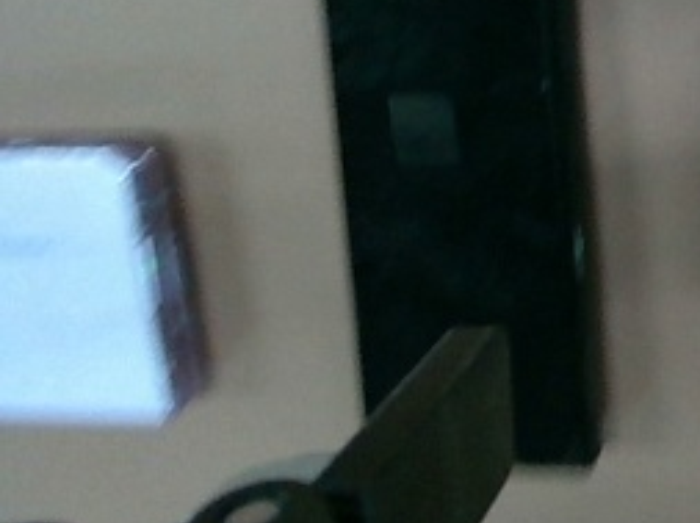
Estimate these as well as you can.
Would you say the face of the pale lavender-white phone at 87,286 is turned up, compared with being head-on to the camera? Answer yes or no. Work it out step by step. Normal (right, down, forward): (-0.47, 0.42, -0.78)
Result: no
